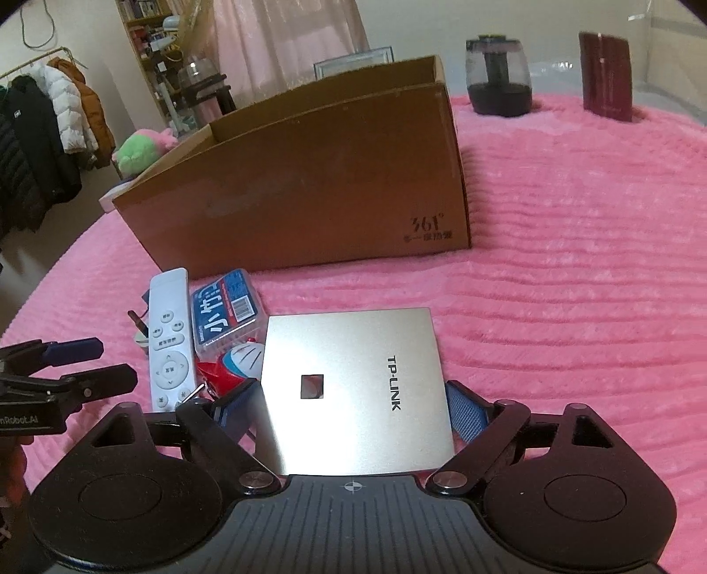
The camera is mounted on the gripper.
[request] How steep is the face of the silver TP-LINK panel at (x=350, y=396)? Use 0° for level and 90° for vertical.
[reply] 14 degrees.
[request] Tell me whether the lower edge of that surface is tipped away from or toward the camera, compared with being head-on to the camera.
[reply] Toward.
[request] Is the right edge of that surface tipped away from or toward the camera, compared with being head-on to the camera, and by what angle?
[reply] Toward by 3 degrees.
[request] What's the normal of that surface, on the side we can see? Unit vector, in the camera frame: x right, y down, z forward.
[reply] (-0.04, -0.65, -0.76)
